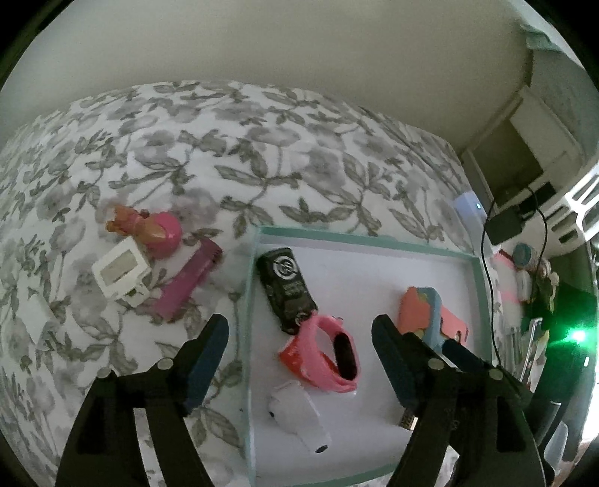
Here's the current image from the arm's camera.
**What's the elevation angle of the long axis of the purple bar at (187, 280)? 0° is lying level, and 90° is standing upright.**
1°.

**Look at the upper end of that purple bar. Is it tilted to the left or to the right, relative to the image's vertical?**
To the right.

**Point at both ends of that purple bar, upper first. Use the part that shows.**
(216, 244) and (160, 318)

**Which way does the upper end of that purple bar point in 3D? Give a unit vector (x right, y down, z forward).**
[0.51, -0.73, 0.45]

